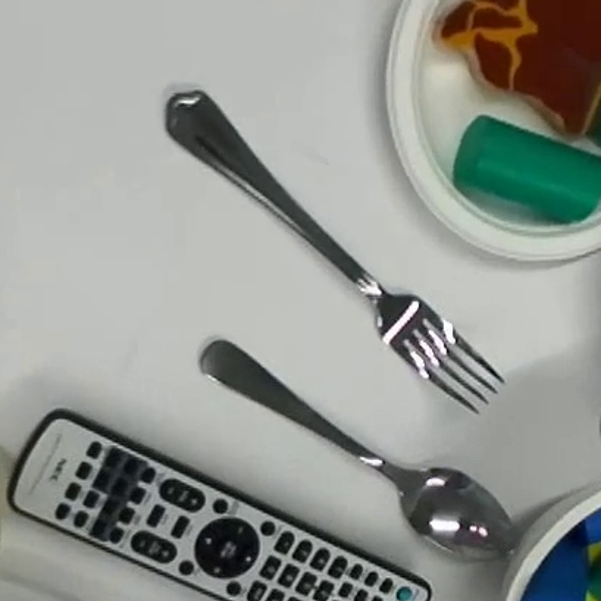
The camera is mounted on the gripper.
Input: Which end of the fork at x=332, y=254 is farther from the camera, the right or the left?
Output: The right end.
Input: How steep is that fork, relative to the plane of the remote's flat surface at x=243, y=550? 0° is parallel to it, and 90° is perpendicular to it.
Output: 4 degrees.
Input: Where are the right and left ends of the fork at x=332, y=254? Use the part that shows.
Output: x=488, y=402 and x=169, y=97
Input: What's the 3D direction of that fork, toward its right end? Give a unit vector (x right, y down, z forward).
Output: [0.72, 0.65, 0.25]
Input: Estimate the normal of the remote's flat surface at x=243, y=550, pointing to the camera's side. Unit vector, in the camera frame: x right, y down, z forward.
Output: [0.25, 0.19, -0.95]
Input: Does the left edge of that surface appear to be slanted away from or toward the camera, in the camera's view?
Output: Toward the camera.
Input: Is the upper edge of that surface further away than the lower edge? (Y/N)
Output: N
